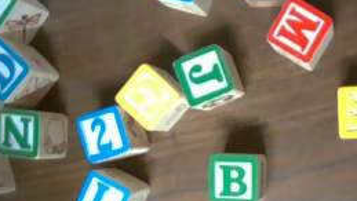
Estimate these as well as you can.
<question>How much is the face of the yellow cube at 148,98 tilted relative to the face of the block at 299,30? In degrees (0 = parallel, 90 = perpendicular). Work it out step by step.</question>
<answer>Normal (right, down, forward): [-0.34, -0.05, -0.94]
Other normal: [-0.36, -0.08, -0.93]
Result: 2°</answer>
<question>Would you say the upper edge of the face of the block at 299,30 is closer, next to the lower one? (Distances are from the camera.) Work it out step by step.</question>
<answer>Normal (right, down, forward): [-0.36, -0.08, -0.93]
Result: no</answer>
